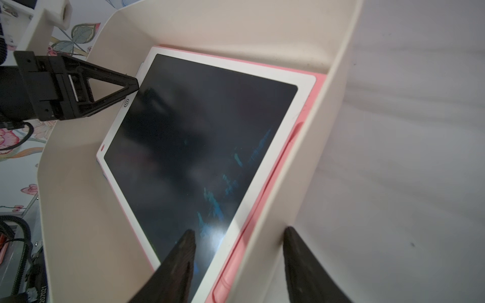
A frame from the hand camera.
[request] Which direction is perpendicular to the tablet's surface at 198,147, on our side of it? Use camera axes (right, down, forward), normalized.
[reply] x=-0.50, y=-0.20, z=-0.85
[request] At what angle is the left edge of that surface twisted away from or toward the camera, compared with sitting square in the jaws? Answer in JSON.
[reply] {"direction": "away", "degrees": 31}
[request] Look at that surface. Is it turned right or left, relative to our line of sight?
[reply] left
